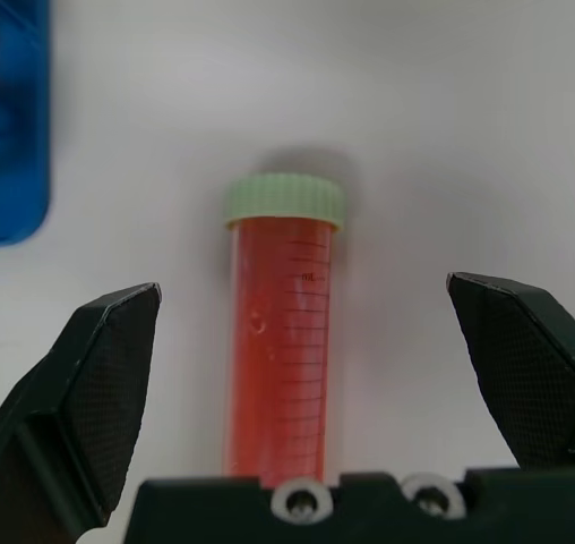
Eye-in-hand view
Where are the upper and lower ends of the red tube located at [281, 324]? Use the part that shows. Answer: [285, 172] and [277, 487]
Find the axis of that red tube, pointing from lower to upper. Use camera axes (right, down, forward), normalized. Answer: [0.02, -1.00, 0.06]
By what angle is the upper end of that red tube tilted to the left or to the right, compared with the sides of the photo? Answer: right by 1 deg
